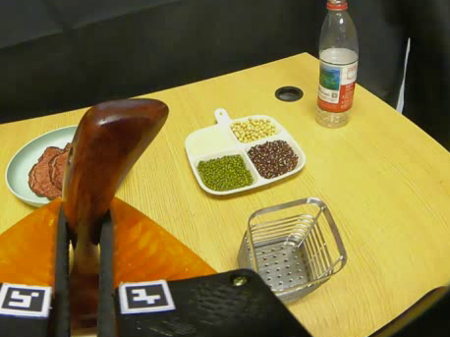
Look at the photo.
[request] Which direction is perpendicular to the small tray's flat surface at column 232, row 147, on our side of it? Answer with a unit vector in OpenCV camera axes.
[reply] (-0.06, -0.67, -0.74)
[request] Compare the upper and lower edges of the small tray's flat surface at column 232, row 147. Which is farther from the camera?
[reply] Upper
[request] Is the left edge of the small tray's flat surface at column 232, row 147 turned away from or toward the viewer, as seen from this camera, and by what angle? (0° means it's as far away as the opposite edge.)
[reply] 5° away
